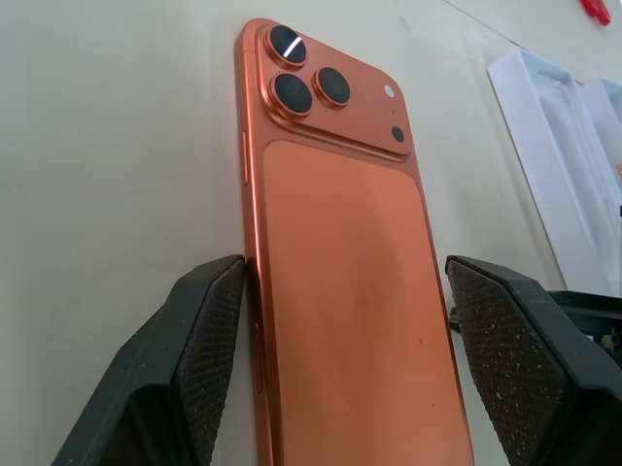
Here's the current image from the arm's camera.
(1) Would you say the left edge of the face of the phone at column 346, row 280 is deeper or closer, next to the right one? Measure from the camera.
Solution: Closer
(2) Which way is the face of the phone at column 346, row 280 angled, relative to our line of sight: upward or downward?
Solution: Up
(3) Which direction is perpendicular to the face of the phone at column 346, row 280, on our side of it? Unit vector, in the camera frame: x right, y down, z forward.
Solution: x=0.56, y=-0.26, z=-0.78
